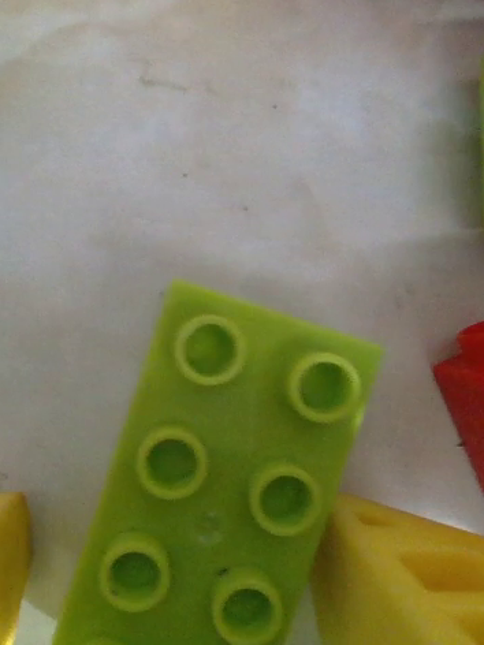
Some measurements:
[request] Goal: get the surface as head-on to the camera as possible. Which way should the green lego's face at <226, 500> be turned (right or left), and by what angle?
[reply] Turn it 7 degrees left.
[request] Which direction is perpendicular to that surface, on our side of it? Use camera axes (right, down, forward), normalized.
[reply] (0.15, 0.05, -0.99)
